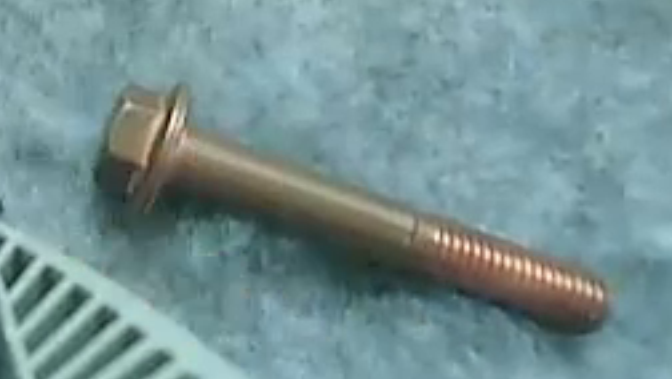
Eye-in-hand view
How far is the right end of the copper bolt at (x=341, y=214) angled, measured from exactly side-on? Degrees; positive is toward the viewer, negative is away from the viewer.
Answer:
-15
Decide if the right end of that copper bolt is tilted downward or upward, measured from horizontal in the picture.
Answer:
Down
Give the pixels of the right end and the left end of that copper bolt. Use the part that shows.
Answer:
(x=605, y=313) and (x=108, y=126)
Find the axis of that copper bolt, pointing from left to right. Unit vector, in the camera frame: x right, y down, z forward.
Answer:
[0.91, 0.34, 0.24]
